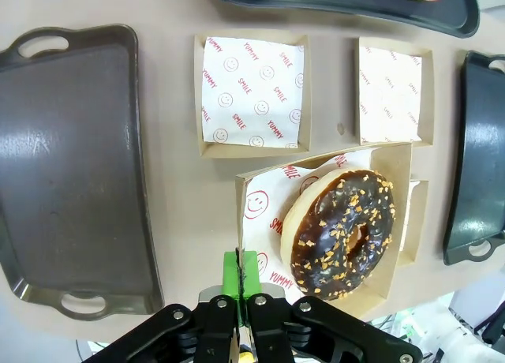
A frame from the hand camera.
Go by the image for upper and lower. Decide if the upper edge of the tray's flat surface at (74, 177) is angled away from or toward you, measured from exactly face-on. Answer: Toward
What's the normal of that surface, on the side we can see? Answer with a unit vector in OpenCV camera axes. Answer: x=0.14, y=0.25, z=-0.96
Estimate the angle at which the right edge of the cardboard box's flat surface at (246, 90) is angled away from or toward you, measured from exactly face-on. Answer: 7 degrees away
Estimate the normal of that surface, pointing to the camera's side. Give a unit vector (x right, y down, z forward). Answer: x=0.13, y=0.22, z=-0.97
